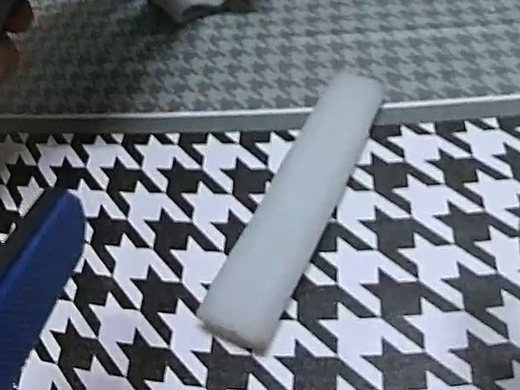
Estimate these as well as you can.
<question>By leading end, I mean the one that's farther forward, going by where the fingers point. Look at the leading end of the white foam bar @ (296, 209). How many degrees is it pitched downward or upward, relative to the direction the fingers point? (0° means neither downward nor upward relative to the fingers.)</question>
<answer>27° upward.</answer>
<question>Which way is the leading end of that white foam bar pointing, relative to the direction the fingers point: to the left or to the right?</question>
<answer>To the right.</answer>
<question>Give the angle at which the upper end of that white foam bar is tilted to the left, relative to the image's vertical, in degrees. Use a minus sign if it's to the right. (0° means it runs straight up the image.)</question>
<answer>-27</answer>
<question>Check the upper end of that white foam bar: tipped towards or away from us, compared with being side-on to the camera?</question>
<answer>Away from us.</answer>
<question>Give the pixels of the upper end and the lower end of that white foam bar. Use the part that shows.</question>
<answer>(362, 74) and (227, 340)</answer>
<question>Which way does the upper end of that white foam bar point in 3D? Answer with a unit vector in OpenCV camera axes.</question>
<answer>x=0.43, y=-0.78, z=0.46</answer>
